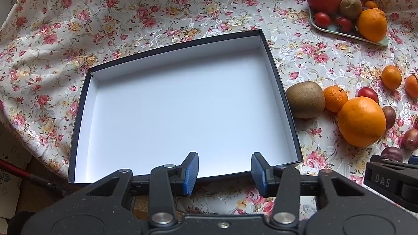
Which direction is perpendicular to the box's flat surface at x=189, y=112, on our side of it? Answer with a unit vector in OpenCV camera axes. x=-0.18, y=-0.42, z=-0.89
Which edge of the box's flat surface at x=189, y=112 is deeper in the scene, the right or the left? left
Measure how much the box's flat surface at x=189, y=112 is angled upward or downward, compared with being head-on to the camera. 27 degrees up
